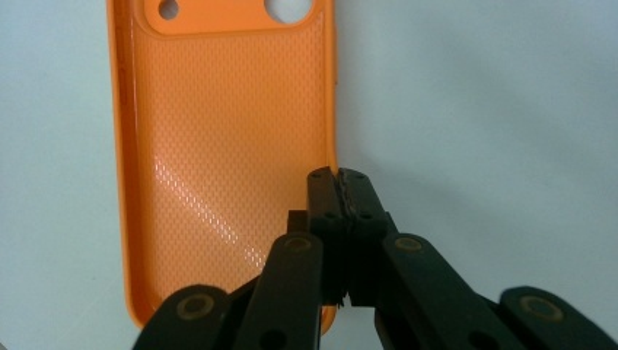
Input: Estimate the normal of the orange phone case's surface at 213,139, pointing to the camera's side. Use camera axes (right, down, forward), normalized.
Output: [-0.09, 0.15, -0.98]
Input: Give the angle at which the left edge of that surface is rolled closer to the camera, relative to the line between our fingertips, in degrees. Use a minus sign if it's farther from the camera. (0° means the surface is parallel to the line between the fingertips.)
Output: -6
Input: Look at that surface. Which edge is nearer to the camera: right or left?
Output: Right
